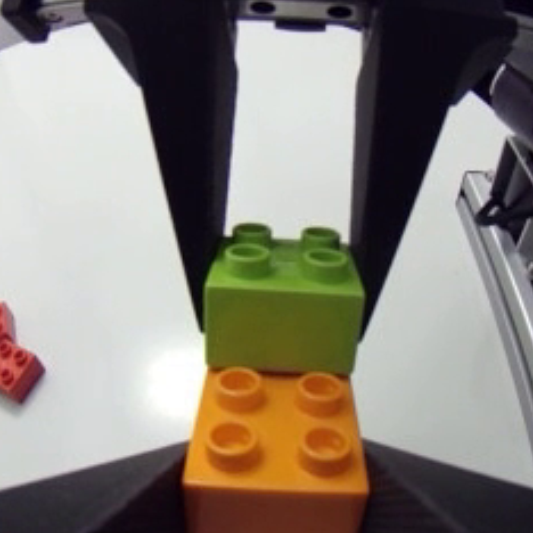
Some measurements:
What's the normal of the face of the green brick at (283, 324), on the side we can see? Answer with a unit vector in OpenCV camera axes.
[-0.05, 0.33, -0.94]
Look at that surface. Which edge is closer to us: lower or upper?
Upper
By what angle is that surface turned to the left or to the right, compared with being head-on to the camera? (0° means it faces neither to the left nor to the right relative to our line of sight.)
1 degree left
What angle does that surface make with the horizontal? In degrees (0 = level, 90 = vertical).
61 degrees
